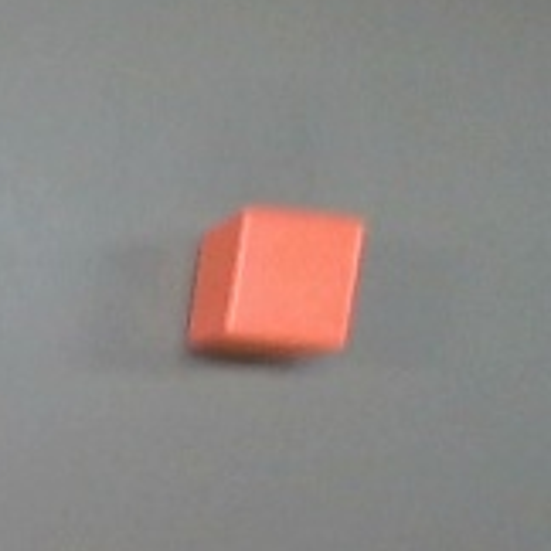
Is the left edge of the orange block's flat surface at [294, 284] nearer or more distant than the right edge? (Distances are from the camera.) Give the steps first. Normal (right, down, forward): x=0.38, y=-0.10, z=-0.92
Result: nearer
